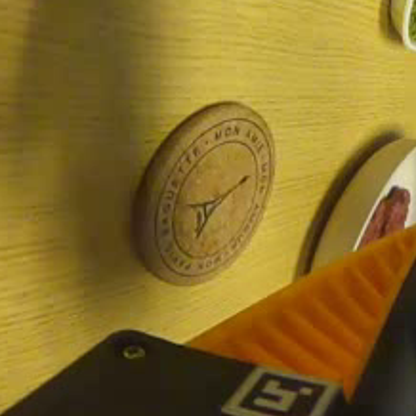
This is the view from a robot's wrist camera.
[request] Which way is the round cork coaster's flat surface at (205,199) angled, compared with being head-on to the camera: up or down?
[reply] Down.
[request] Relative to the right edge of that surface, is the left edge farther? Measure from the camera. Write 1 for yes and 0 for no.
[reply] 0
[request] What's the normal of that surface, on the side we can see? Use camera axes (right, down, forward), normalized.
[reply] (0.77, 0.36, -0.52)
